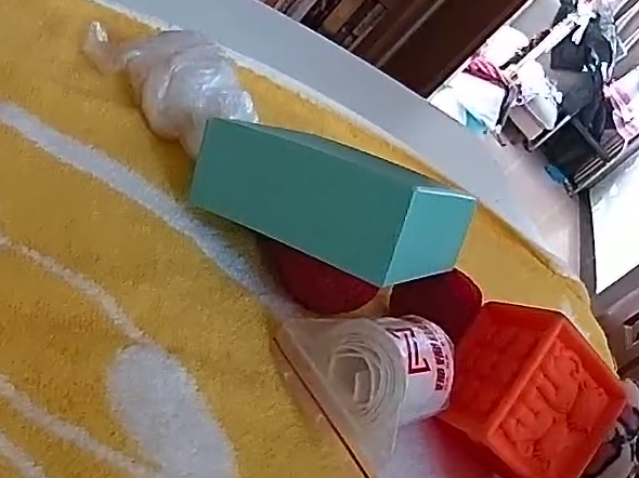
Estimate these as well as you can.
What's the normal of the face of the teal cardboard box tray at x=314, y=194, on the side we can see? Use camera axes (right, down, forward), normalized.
x=-0.45, y=0.04, z=-0.89
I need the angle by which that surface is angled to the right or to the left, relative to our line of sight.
27 degrees left.
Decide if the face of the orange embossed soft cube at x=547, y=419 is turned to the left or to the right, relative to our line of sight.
Right.
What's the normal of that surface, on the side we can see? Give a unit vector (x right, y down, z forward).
x=0.36, y=-0.02, z=-0.93
